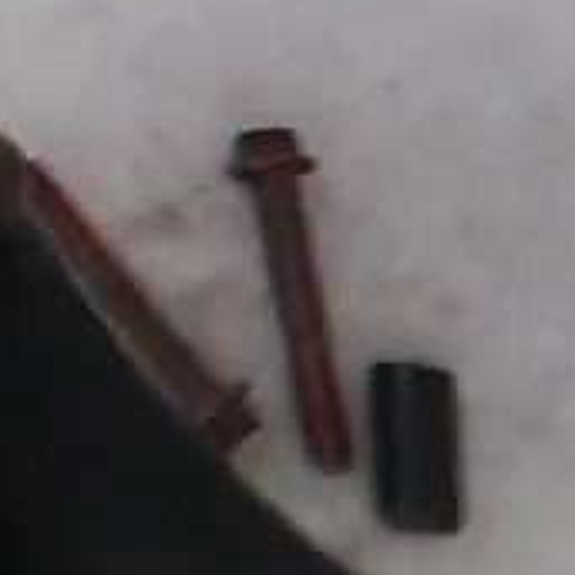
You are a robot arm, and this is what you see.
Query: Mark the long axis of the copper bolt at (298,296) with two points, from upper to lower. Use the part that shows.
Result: (264,130) and (334,473)
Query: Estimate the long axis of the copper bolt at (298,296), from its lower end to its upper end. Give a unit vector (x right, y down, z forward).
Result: x=-0.16, y=-0.98, z=0.10
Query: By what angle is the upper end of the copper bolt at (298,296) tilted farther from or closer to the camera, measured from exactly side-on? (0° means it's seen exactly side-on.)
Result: farther by 5°
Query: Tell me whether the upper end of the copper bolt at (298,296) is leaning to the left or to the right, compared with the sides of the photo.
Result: left
